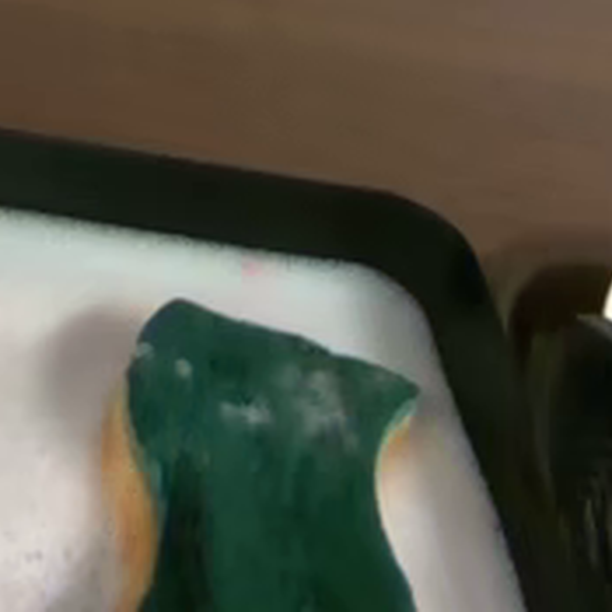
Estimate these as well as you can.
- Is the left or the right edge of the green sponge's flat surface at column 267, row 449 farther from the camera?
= right
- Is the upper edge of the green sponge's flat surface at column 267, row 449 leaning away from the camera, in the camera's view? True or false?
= true
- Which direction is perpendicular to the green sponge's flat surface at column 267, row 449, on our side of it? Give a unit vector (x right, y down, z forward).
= (0.31, -0.65, -0.69)
